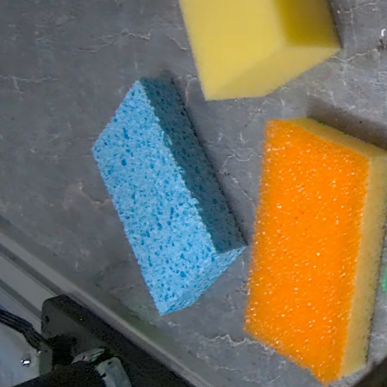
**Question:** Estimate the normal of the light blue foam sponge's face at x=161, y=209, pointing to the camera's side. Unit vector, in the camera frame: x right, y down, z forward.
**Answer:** [-0.89, 0.16, -0.43]

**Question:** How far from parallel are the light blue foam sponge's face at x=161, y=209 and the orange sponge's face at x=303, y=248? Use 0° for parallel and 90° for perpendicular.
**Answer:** 0°

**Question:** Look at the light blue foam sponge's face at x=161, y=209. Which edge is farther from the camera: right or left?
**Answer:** left

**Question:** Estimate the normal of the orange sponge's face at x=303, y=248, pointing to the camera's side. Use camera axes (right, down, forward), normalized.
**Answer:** [-0.89, 0.16, -0.43]

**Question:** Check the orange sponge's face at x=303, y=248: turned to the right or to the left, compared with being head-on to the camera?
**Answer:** left

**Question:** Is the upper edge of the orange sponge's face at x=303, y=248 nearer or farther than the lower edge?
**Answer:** nearer

